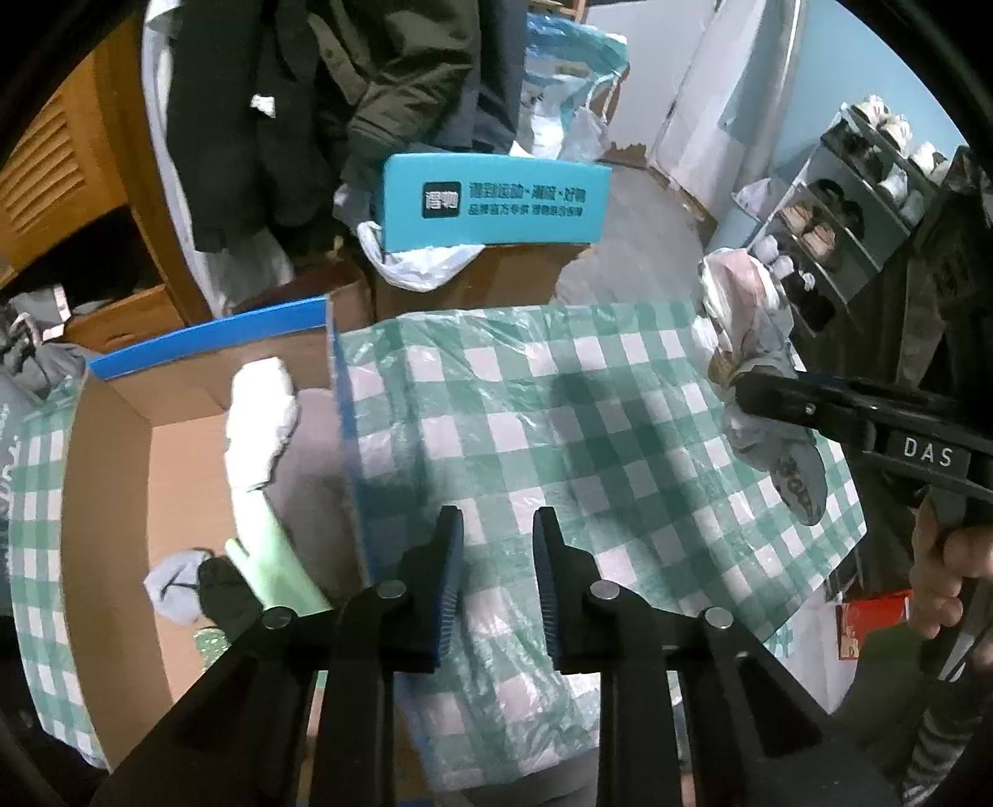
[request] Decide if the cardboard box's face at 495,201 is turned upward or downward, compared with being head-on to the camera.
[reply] down
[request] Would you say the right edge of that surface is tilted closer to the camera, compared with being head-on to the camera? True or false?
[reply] false
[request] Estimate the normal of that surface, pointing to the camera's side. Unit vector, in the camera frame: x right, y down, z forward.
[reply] x=0.38, y=0.64, z=-0.66
